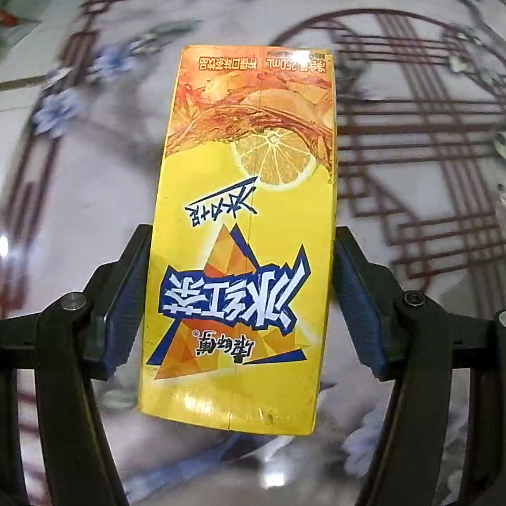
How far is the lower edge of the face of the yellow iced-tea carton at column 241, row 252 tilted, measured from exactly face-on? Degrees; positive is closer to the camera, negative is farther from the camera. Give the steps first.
Normal (right, down, forward): x=-0.07, y=-0.07, z=-1.00
Result: 4
